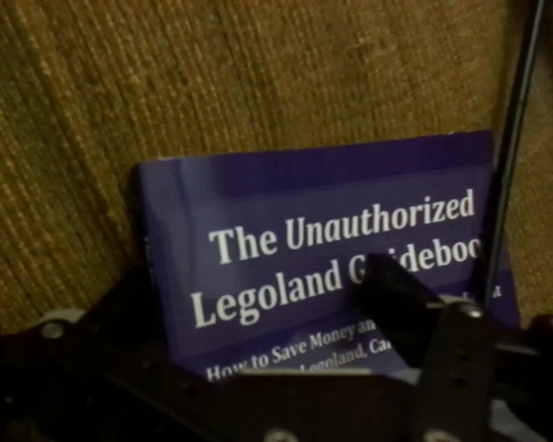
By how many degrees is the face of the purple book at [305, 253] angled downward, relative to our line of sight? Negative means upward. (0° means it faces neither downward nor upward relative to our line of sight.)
-1

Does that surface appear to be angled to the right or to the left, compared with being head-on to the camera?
Right.

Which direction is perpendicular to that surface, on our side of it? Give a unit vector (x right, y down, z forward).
(0.56, -0.07, -0.83)

